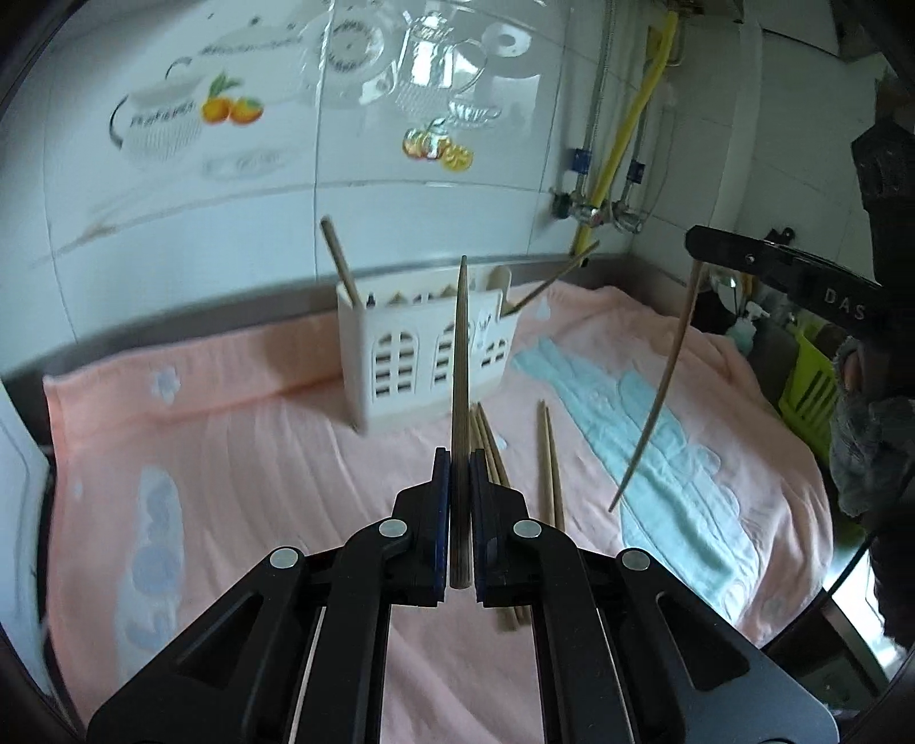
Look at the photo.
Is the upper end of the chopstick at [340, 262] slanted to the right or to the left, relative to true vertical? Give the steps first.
Ends: upper [323, 216]; lower [359, 308]
Axis, lower to upper (right, down, forward): (-0.04, -0.48, -0.88)
Up: (0.12, -0.79, -0.60)
Result: to the left

